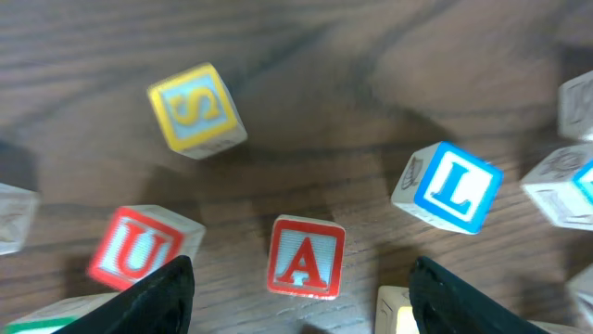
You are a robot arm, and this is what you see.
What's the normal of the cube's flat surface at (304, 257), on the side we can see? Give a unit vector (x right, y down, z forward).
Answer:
(0.01, -0.09, -1.00)
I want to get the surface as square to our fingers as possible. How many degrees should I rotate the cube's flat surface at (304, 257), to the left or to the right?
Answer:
Turn it 1° left.
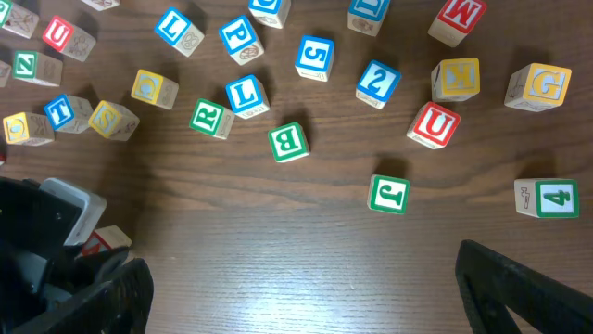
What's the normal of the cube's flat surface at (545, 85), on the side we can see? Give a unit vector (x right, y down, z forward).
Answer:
(-0.14, 0.02, -0.99)
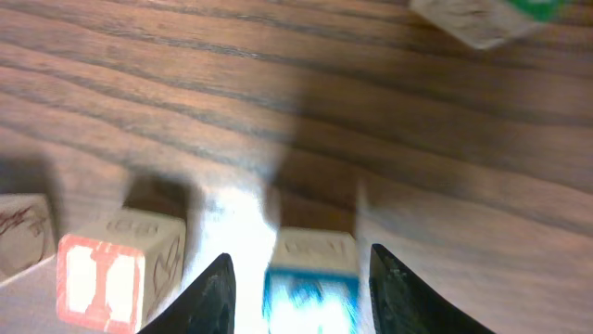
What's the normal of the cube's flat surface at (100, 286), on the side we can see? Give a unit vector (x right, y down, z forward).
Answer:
(-0.09, 0.16, -0.98)
